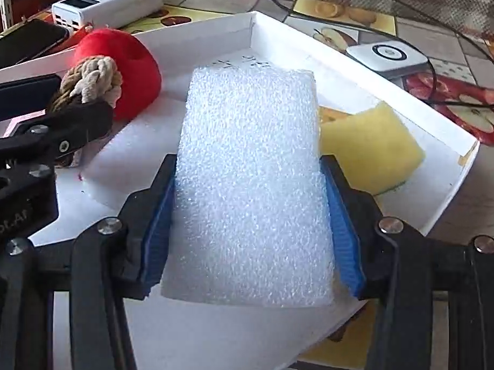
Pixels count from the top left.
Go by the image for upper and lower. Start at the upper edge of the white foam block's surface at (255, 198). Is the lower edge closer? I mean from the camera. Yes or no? Yes
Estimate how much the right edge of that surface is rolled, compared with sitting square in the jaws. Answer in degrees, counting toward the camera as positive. 2
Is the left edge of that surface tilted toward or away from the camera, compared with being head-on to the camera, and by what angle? Away from the camera by 1 degree
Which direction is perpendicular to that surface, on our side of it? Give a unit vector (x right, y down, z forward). [-0.04, -0.31, -0.95]
